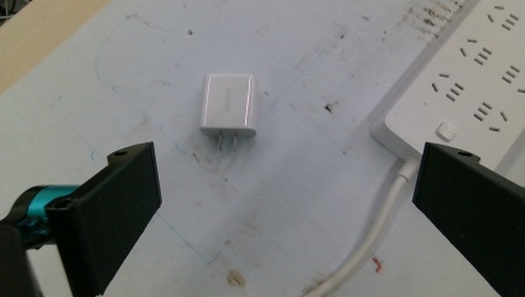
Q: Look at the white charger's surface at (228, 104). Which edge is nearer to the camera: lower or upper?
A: The lower edge.
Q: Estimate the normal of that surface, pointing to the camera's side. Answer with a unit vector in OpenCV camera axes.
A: x=-0.03, y=-0.24, z=-0.97
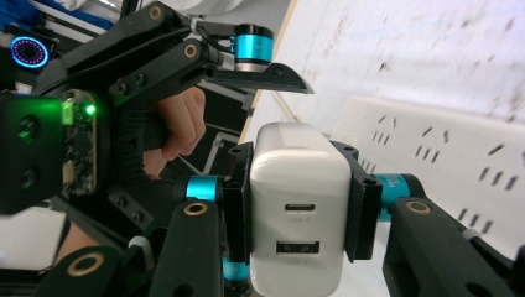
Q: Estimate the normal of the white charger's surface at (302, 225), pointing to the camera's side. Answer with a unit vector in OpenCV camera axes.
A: x=0.00, y=0.22, z=-0.97
